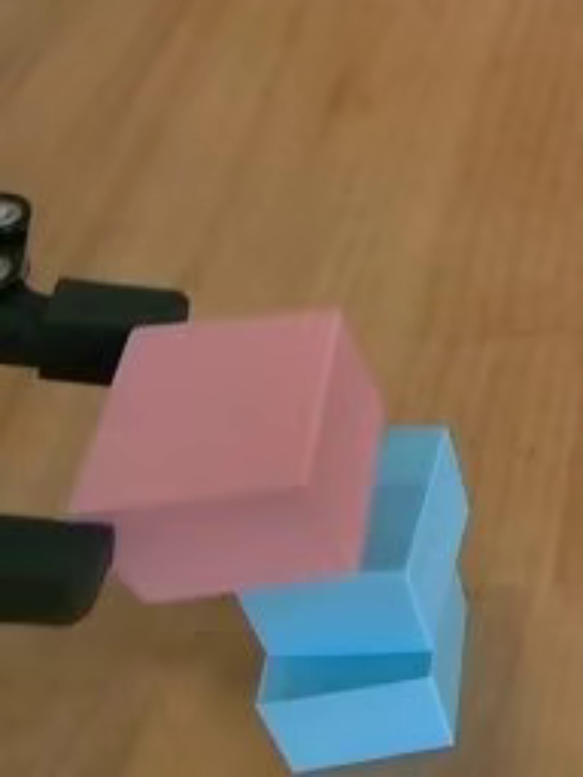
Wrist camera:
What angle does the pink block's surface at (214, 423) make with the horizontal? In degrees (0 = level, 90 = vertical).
5°
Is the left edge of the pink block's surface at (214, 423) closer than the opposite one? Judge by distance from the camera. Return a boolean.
false
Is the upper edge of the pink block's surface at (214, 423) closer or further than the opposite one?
further
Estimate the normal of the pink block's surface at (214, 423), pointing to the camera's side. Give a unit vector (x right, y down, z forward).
[-0.26, -0.54, -0.80]
